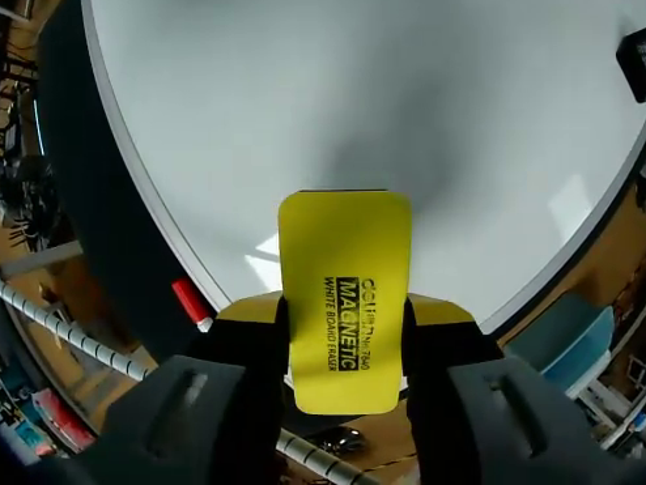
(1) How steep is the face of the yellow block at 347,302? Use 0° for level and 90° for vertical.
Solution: 4°
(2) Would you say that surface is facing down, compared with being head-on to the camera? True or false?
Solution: True
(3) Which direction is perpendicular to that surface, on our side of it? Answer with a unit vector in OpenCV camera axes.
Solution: [-0.08, 0.19, -0.98]
